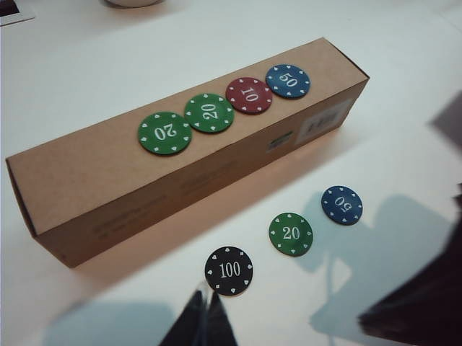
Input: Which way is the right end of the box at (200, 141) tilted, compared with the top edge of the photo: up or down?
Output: Up
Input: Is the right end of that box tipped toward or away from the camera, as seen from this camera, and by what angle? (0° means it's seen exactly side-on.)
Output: 23° away from the camera
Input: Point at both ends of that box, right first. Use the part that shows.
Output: (362, 61) and (26, 226)
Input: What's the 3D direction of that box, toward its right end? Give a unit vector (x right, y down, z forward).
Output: [0.82, -0.45, 0.34]
